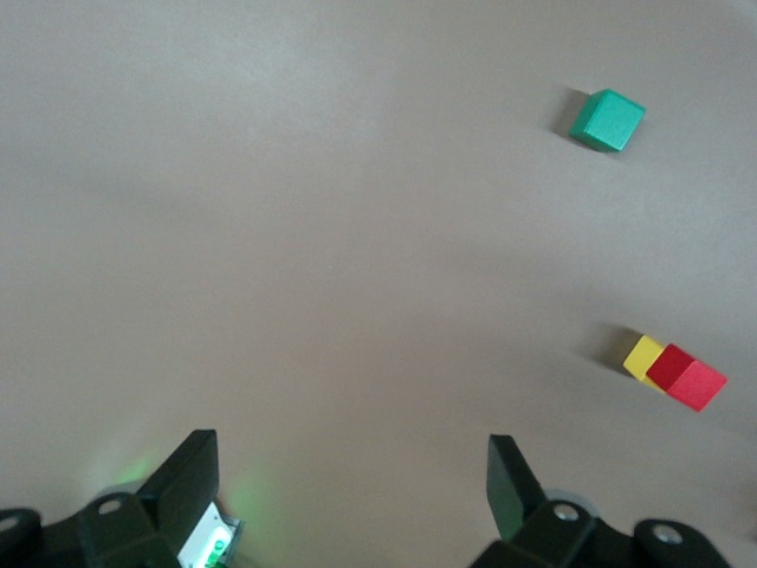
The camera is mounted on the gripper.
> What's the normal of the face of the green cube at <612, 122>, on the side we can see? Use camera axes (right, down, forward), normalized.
x=-0.01, y=0.24, z=-0.97
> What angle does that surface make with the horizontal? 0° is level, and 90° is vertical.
3°.
